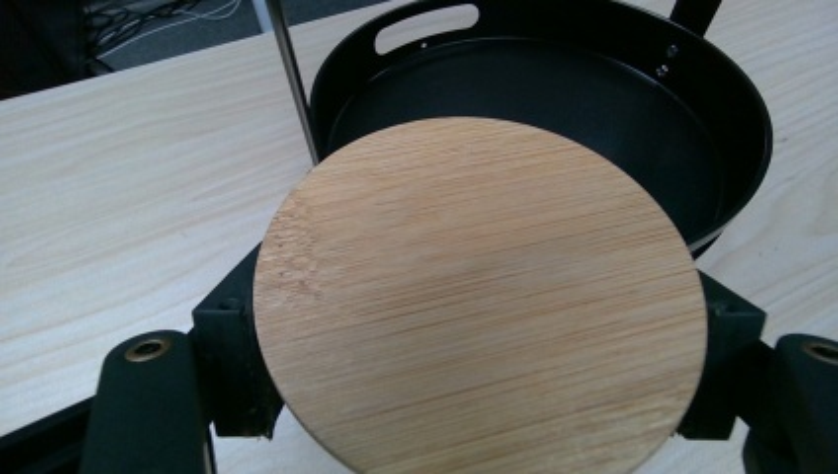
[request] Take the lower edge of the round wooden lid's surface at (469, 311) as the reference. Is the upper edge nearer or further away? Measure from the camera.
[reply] Further away
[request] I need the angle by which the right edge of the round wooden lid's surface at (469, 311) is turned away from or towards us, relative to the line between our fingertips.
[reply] Away by 1 degree
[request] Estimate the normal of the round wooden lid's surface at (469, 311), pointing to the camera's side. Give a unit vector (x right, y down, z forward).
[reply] x=0.02, y=-0.50, z=-0.87
